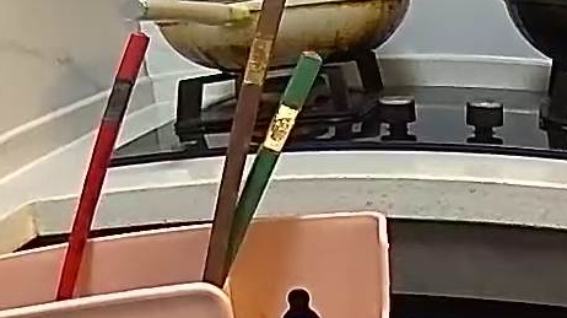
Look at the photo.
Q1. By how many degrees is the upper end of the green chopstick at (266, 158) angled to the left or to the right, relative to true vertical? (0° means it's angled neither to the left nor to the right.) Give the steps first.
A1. Ends: upper (314, 52); lower (222, 267)
Axis, lower to upper (right, down, forward): x=0.37, y=-0.93, z=-0.03
Up: x=-0.09, y=-0.97, z=-0.23
Result: right by 28°

